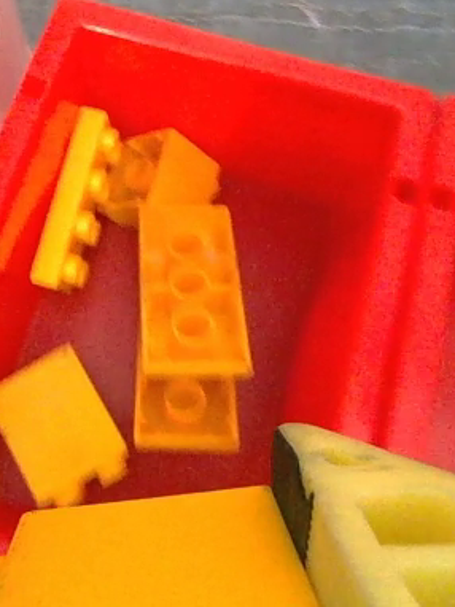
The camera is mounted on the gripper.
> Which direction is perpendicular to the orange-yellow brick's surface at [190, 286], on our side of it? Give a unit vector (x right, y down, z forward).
x=0.15, y=-0.41, z=-0.90
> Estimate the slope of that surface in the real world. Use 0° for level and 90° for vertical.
11 degrees
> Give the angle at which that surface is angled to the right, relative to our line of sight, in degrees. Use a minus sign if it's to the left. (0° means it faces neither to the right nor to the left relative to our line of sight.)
6
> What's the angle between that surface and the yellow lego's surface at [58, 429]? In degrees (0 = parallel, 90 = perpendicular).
14 degrees
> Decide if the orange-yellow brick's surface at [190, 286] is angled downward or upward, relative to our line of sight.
upward
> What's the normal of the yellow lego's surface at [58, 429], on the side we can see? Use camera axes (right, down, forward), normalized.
x=0.14, y=-0.18, z=-0.97
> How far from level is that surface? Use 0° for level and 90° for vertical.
3 degrees
